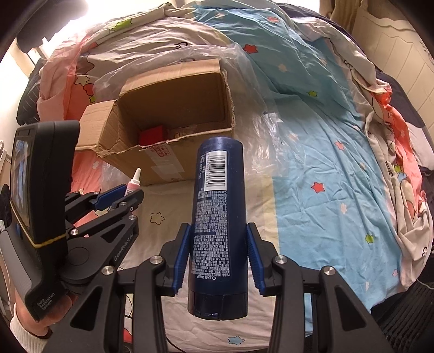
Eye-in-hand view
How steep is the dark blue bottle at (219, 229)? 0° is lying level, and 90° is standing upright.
4°
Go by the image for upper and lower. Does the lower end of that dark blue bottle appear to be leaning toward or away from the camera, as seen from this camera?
toward the camera
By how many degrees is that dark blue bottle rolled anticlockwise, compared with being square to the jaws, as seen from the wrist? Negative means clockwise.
-2
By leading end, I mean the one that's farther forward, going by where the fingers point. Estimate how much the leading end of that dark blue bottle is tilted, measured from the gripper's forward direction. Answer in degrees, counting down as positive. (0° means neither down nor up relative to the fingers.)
-52
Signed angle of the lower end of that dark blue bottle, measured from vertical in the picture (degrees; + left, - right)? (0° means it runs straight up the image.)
2
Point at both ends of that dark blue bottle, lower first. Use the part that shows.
(216, 319) and (221, 137)
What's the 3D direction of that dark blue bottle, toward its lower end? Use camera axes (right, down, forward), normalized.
[-0.03, 0.90, -0.44]
